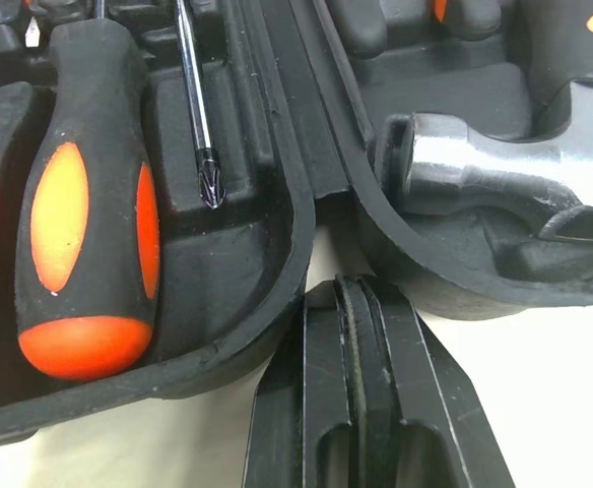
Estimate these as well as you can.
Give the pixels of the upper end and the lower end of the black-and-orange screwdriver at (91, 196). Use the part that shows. (103, 1) and (80, 380)
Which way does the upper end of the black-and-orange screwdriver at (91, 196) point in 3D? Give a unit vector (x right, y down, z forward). (-0.17, -0.88, 0.45)
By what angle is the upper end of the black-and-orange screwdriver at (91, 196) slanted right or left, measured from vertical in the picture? Right by 3°
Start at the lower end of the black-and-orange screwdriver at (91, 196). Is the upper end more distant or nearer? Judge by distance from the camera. More distant
